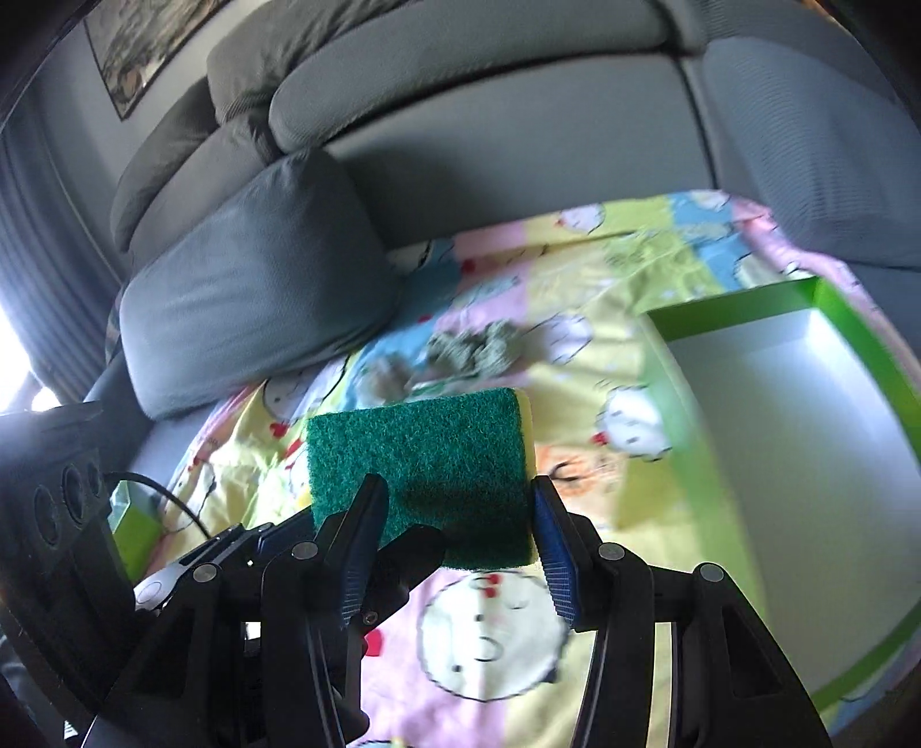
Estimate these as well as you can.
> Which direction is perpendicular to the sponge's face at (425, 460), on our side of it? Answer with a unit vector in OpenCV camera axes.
x=-0.30, y=-0.18, z=-0.94
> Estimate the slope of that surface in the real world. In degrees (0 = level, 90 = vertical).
37 deg
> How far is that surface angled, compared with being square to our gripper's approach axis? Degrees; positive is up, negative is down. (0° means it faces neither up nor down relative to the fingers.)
22
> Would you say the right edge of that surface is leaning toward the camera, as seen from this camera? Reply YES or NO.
YES
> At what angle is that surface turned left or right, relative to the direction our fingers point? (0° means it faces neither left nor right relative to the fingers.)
19 deg left
